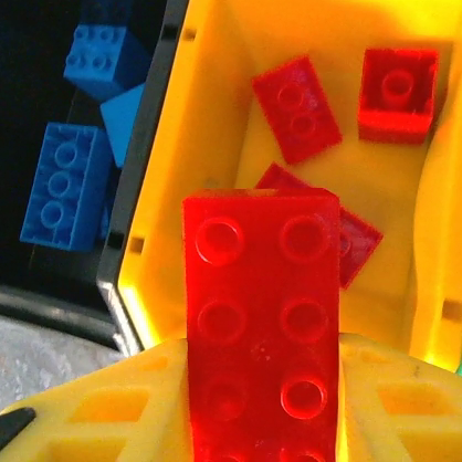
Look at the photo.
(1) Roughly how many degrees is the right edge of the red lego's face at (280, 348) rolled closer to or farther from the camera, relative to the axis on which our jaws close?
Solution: closer by 2°
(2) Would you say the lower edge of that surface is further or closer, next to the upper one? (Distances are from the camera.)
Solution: further
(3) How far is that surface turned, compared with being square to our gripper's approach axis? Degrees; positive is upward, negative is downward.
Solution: 22
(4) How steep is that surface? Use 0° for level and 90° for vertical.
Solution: 19°
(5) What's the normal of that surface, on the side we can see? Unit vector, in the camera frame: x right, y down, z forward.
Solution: x=-0.09, y=0.13, z=-0.99
